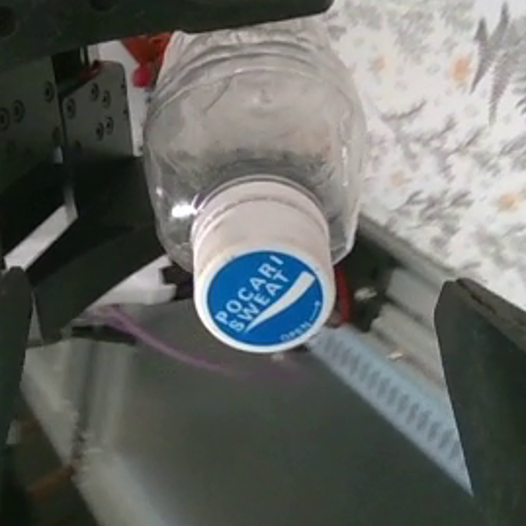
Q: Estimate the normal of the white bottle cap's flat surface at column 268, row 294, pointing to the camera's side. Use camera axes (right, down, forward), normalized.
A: x=0.02, y=0.54, z=-0.84
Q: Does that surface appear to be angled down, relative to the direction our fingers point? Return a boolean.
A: False
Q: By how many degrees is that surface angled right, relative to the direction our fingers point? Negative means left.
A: 0
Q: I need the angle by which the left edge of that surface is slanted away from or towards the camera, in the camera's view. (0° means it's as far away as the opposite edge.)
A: Towards the camera by 2°.
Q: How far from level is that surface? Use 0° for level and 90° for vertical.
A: 58°.
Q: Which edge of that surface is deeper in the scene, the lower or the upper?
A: The lower edge.
